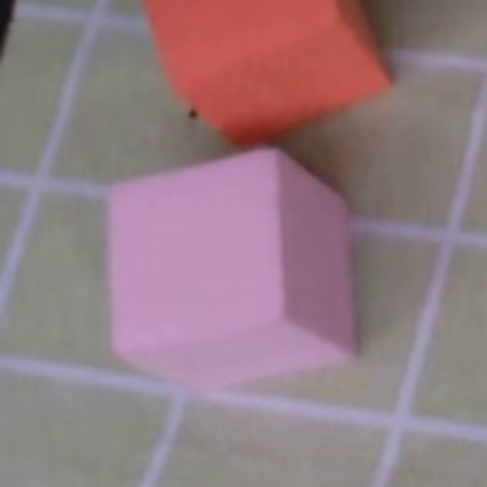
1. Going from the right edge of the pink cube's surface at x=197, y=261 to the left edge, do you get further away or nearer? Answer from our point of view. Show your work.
Normal (right, down, forward): [-0.44, -0.27, -0.86]
Result: further away
